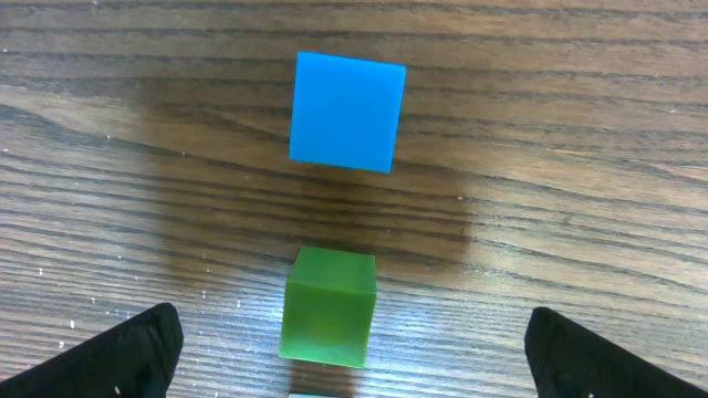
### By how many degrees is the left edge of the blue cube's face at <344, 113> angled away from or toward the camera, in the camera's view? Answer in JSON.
{"direction": "away", "degrees": 2}

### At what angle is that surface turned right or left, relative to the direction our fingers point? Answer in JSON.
{"direction": "none", "degrees": 0}

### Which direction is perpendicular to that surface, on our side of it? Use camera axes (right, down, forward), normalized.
(-0.01, 0.27, -0.96)

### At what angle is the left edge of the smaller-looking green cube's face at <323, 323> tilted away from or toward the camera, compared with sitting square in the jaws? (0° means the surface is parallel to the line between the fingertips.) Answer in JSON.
{"direction": "toward", "degrees": 1}

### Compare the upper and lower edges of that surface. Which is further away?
lower

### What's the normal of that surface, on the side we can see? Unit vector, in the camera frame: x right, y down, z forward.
(0.01, 0.23, -0.97)

